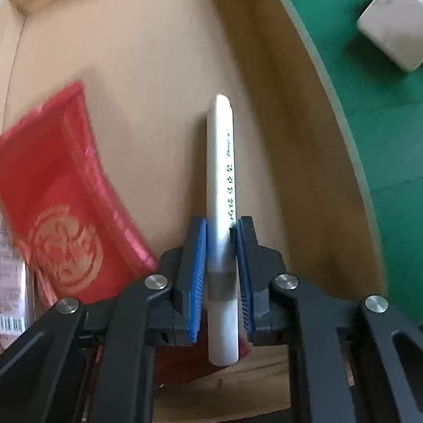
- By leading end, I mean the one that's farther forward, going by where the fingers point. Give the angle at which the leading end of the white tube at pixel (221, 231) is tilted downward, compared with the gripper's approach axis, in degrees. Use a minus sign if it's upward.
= -55
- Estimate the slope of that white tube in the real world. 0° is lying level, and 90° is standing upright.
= 1 degree
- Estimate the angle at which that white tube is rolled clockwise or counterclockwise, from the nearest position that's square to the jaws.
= counterclockwise by 1 degree
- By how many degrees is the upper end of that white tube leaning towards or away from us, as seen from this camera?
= away from us by 5 degrees
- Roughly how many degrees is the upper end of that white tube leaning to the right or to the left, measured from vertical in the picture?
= to the left by 1 degree
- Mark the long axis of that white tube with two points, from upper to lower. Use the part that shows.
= (219, 95) and (223, 366)
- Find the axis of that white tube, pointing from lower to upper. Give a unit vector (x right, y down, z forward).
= (-0.01, -0.99, 0.13)
